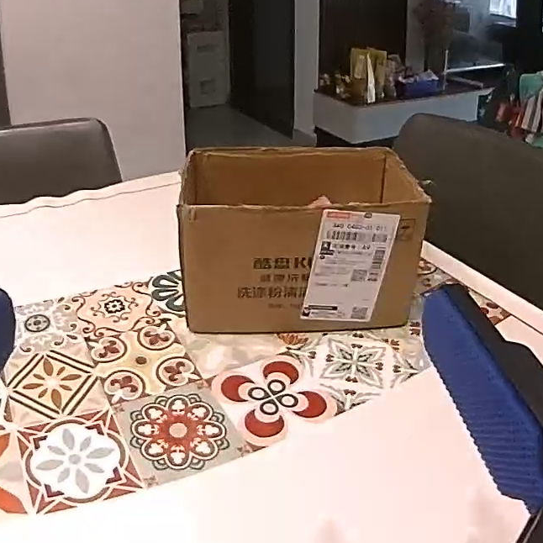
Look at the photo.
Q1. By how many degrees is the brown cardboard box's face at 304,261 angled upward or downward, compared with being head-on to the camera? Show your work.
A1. Normal (right, down, forward): (0.05, 0.57, -0.82)
Result: Down by 34 deg

